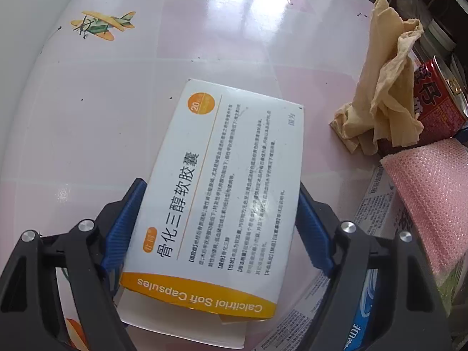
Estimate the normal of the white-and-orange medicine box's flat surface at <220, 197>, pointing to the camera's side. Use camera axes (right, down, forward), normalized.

(0.12, -0.32, -0.94)

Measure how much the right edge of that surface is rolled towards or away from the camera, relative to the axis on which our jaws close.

1 degree away

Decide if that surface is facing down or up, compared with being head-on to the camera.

Up

